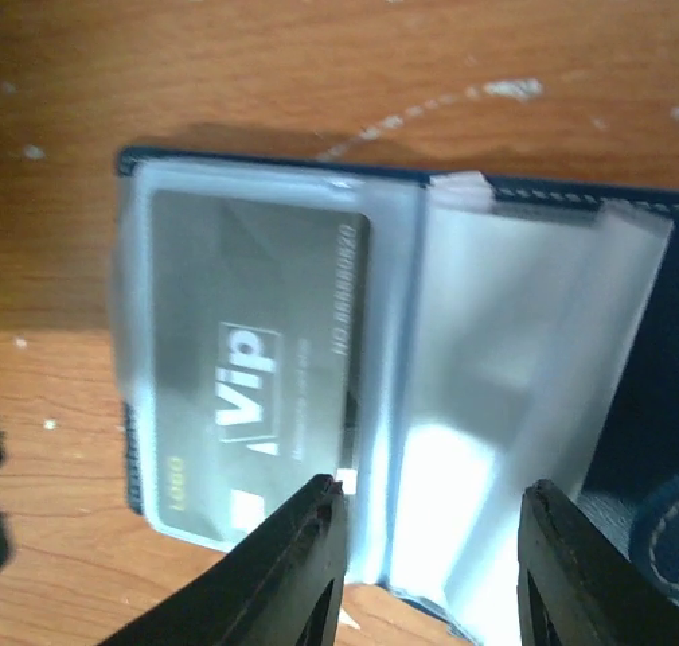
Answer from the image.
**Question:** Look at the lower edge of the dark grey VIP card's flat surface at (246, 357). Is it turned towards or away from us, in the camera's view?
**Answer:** away

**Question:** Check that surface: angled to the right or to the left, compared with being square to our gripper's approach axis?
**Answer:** left

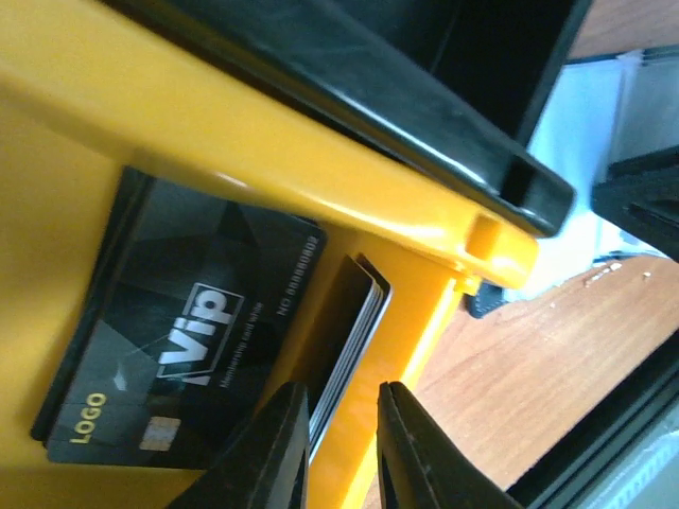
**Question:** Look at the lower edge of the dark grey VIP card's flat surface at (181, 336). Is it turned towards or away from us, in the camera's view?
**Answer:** away

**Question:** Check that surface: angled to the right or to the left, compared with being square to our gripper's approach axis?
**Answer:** right

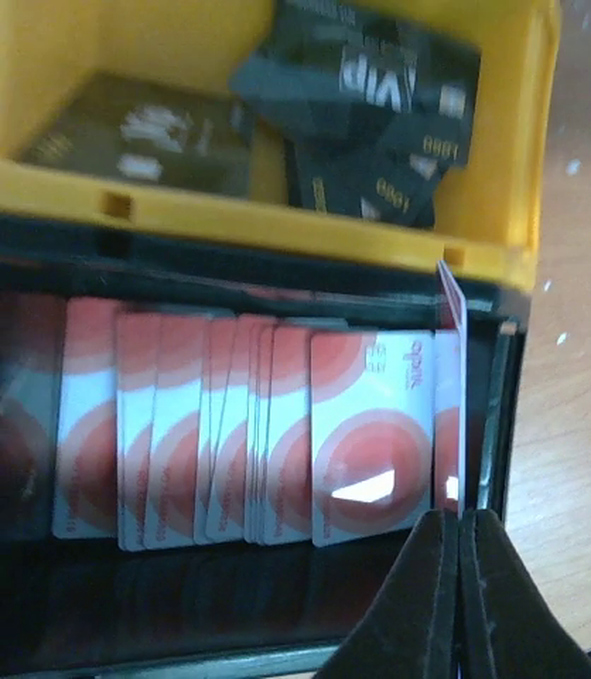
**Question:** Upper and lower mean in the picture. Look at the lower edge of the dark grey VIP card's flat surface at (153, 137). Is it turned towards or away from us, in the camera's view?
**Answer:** towards

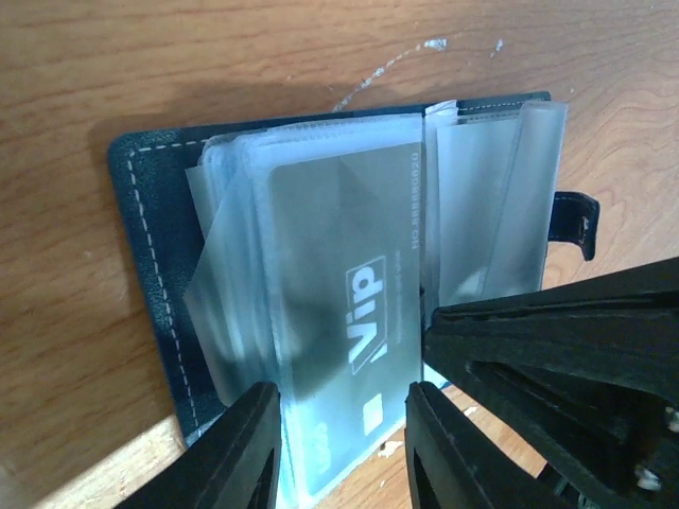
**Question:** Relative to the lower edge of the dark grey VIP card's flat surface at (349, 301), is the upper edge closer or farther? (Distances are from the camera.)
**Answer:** closer

